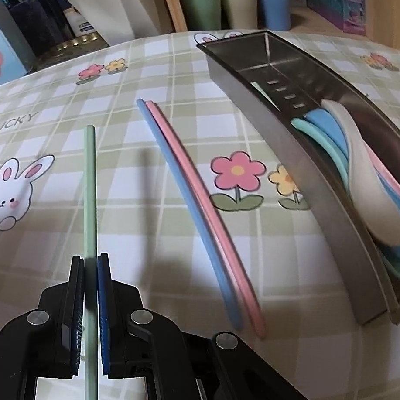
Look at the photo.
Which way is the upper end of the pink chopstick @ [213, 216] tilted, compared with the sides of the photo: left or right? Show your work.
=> Ends: upper [148, 100]; lower [261, 339]
Result: left
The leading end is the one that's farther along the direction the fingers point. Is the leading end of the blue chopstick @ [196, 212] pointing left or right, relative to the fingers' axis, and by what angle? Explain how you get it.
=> Ends: upper [138, 99]; lower [240, 330]
Axis, lower to upper (right, down, forward): [-0.37, -0.74, 0.56]
Fingers: [-0.39, -0.25, 0.89]
Result: 8° left
